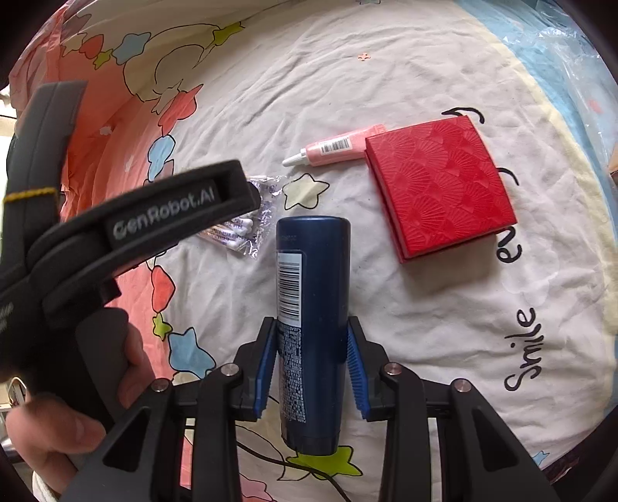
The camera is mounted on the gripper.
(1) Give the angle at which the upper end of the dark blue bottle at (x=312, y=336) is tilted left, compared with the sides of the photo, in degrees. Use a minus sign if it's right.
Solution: -1
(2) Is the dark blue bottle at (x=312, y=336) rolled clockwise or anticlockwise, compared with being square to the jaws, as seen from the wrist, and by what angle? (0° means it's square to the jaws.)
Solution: 0 degrees.
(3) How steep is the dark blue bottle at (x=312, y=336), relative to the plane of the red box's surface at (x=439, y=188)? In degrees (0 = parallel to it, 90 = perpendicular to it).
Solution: 3 degrees.
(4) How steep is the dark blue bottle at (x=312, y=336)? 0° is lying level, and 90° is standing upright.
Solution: 3 degrees.
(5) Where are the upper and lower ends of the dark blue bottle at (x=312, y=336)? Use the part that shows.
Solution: (x=313, y=216) and (x=310, y=455)
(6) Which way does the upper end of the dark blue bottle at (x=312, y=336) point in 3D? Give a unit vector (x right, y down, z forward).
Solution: (0.01, -1.00, 0.03)
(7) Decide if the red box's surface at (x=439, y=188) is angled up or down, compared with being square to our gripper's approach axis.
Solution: Up.
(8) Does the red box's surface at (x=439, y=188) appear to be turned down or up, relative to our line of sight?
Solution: Up.
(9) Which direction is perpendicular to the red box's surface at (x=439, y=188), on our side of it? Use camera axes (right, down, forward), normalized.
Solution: (-0.31, -0.08, -0.95)
